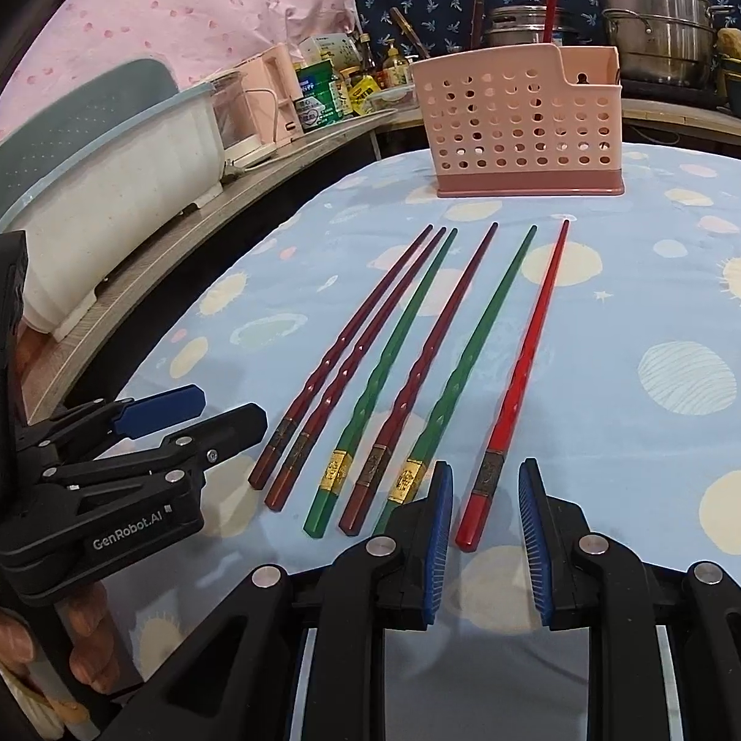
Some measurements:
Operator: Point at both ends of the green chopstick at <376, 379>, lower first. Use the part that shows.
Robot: <310, 536> and <456, 228>
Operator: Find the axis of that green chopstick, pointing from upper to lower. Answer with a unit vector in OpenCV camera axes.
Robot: (-0.37, 0.73, -0.57)
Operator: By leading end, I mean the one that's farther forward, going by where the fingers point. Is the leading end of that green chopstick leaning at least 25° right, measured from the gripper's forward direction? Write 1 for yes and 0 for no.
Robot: 0
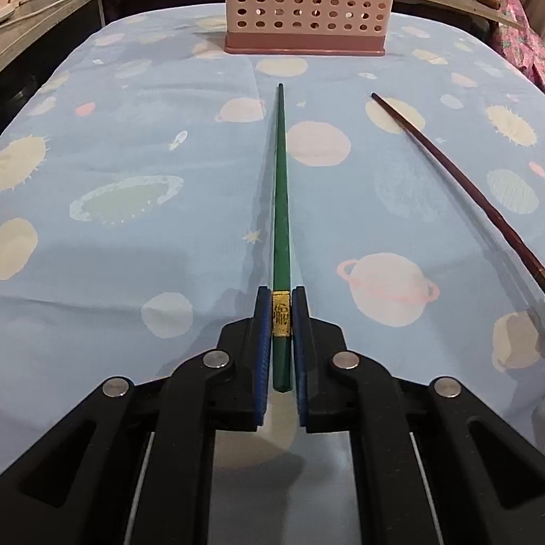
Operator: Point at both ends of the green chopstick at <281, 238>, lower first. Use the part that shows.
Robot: <282, 391> and <280, 83>
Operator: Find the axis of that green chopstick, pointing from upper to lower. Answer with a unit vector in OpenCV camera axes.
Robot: (-0.01, 0.81, -0.59)
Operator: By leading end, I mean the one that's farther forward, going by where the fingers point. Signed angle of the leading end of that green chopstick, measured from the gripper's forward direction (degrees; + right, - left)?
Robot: 0
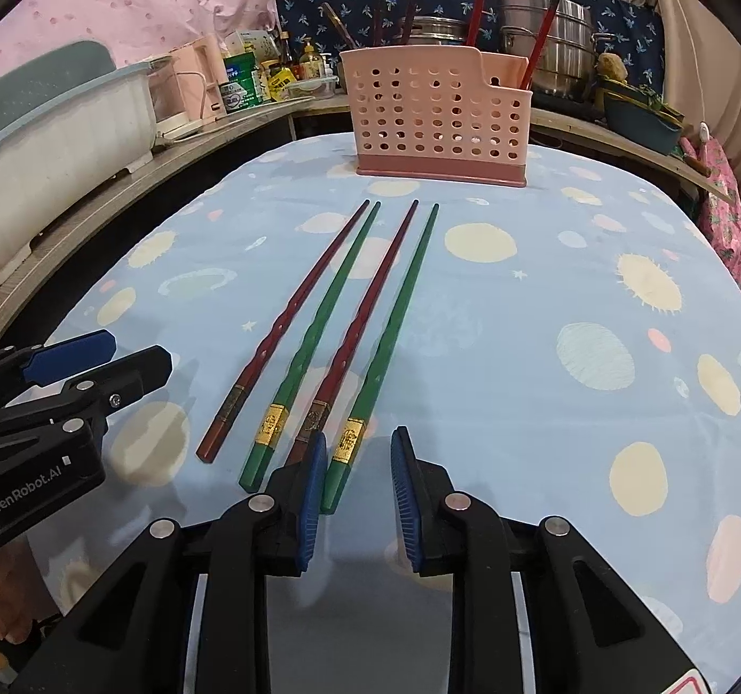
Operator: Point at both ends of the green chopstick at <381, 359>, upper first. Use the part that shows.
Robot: <436, 204> and <322, 513>
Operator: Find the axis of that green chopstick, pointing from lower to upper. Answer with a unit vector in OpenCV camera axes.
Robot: (0.30, -0.73, 0.61)
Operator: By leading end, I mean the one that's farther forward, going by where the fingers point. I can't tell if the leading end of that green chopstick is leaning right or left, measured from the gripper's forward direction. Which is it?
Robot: right
